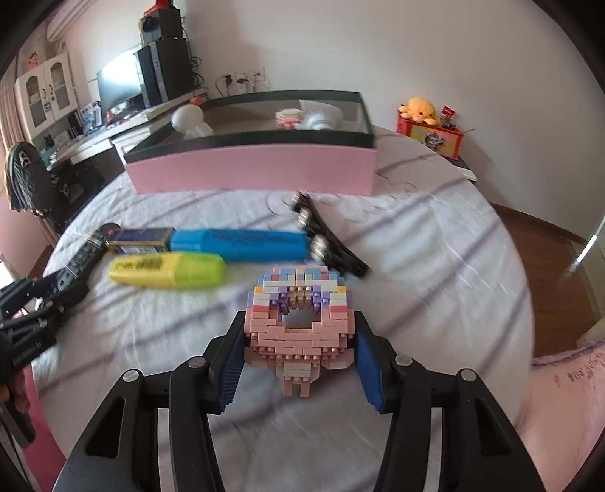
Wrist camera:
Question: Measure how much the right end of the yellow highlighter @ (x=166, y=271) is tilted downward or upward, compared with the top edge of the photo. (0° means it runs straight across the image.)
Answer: 0 deg.

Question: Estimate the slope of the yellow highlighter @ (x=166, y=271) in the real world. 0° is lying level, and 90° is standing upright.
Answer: 1 deg.

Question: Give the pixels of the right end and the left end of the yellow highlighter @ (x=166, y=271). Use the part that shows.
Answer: (x=225, y=271) and (x=108, y=270)

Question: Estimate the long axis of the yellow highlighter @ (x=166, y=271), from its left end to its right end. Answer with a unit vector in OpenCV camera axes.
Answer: x=1.00, y=-0.03, z=-0.06

